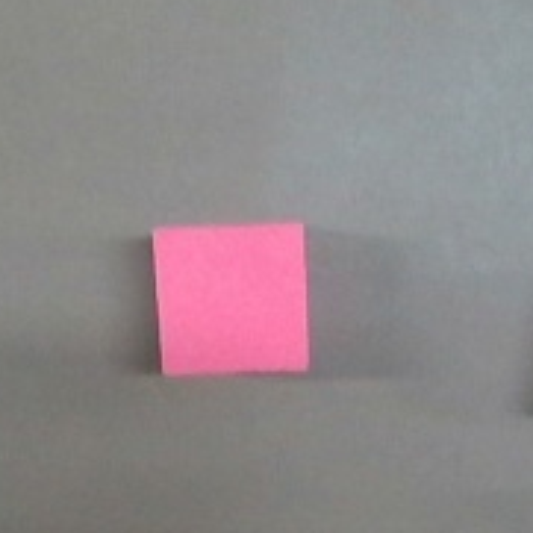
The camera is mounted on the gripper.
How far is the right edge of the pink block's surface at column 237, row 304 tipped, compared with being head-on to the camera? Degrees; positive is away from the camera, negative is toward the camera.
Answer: -5
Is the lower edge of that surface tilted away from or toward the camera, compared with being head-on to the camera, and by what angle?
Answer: Away by 3°.
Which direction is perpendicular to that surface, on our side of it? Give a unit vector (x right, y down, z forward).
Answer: [-0.07, 0.02, -1.00]
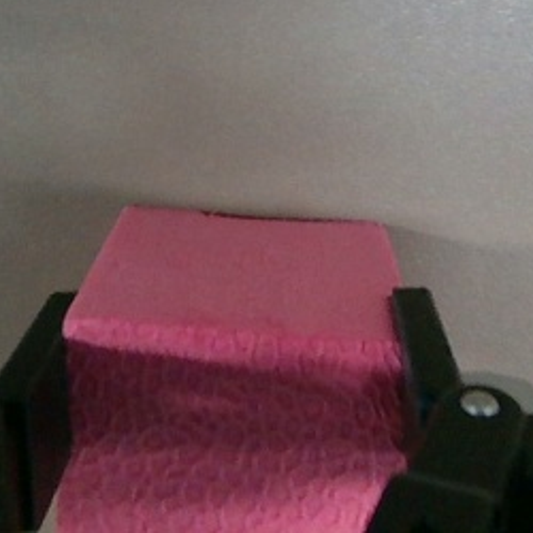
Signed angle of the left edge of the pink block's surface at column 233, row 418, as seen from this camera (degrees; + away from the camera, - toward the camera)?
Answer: 5
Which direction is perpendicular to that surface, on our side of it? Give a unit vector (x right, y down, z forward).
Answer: [-0.04, 0.31, -0.95]
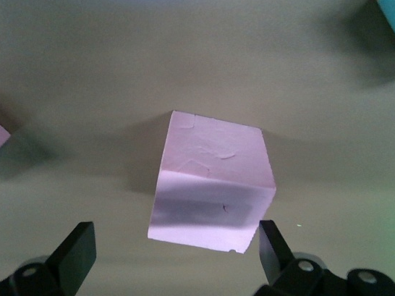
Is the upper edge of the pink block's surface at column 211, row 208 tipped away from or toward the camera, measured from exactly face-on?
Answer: Toward.
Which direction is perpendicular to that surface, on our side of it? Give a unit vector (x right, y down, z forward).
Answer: [-0.02, 0.58, -0.81]
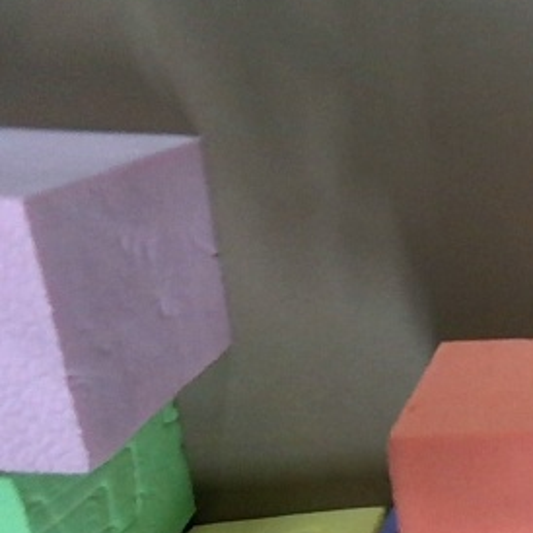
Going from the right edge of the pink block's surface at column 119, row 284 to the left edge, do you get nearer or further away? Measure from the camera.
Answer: Nearer.
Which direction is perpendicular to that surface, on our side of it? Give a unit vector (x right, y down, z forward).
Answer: [0.92, 0.04, -0.39]
